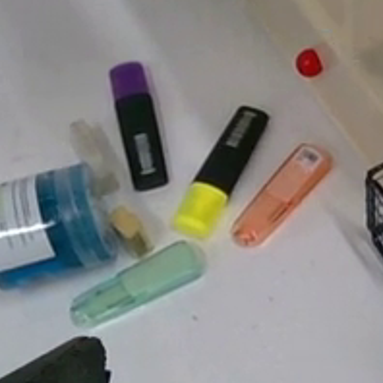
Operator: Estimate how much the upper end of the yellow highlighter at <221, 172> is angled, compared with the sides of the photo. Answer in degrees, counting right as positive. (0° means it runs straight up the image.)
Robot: 30
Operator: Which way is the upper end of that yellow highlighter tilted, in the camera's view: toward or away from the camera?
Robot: Away from the camera.
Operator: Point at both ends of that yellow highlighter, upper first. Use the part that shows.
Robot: <257, 108> and <185, 235>
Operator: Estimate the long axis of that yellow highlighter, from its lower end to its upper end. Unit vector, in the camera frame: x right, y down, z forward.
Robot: (0.45, -0.78, 0.44)
